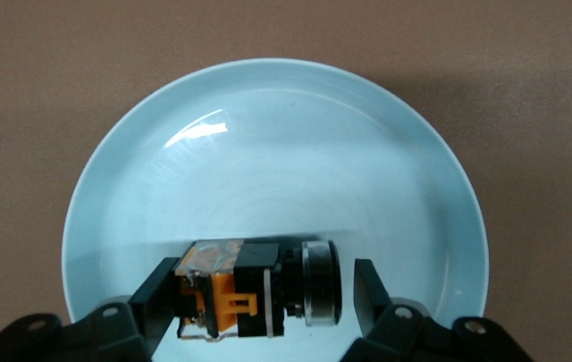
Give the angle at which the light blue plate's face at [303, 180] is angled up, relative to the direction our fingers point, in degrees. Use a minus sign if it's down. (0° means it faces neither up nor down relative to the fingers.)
-3

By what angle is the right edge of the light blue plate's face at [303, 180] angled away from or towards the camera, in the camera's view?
2 degrees towards the camera

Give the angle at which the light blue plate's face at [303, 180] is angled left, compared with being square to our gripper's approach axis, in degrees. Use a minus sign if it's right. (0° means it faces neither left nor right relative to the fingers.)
4

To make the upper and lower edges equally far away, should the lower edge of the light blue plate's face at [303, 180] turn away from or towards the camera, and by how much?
Turn it 13 degrees towards the camera

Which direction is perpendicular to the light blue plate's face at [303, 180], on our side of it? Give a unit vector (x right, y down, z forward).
[-0.08, 0.23, -0.97]

